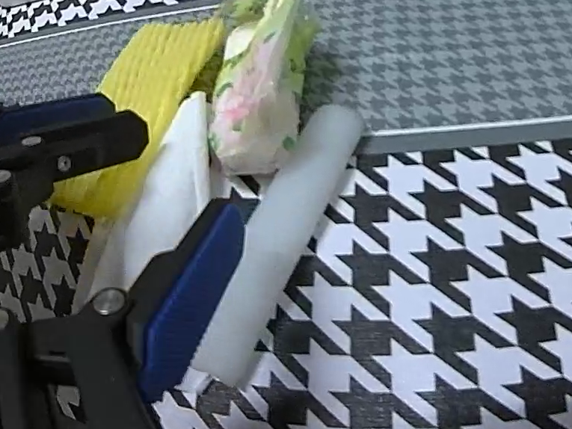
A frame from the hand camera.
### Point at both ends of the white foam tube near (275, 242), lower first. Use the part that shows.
(212, 378) and (344, 105)

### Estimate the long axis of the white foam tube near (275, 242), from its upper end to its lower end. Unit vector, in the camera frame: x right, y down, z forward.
x=-0.43, y=0.86, z=-0.29

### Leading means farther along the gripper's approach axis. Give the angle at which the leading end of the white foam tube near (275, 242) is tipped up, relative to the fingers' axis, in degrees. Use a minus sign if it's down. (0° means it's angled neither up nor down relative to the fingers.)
34

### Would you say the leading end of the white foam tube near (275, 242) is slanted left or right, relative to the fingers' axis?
right

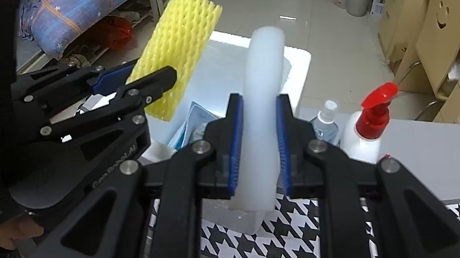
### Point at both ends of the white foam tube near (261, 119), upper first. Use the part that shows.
(266, 26) and (256, 211)

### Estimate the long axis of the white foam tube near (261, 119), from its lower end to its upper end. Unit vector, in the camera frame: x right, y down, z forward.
x=0.10, y=-0.98, z=0.18

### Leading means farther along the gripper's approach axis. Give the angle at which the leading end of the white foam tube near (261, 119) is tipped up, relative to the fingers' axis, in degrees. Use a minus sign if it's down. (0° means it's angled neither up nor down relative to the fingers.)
43

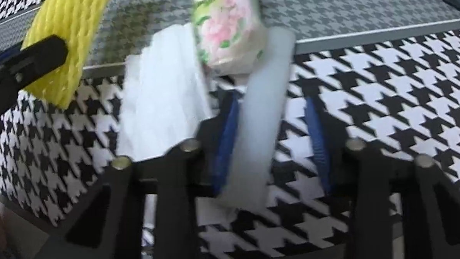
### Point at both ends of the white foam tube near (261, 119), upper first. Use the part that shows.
(283, 27) and (238, 209)

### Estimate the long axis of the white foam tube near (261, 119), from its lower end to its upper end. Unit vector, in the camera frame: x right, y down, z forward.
x=0.28, y=-0.94, z=0.18

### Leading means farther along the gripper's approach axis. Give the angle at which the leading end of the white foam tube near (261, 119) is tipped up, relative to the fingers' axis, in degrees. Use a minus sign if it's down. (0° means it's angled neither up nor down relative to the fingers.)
40

